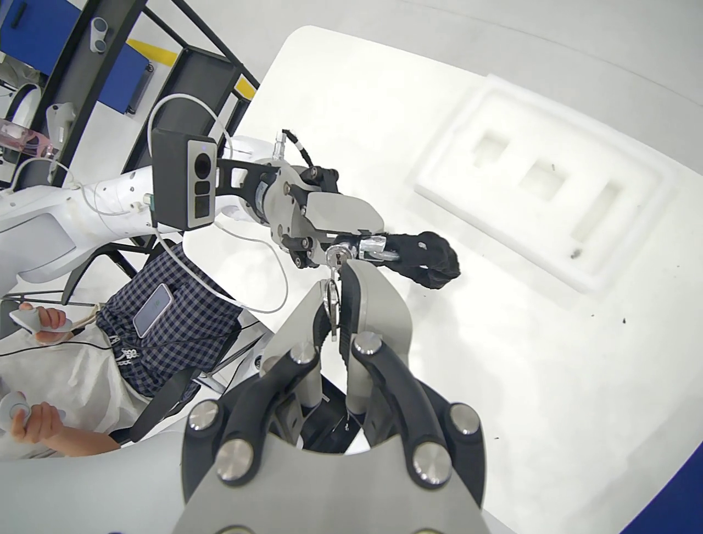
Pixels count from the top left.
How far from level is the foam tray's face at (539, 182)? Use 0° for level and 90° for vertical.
2°
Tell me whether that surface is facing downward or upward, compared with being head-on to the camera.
upward
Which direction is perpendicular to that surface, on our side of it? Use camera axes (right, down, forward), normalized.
x=-0.28, y=-0.12, z=-0.95
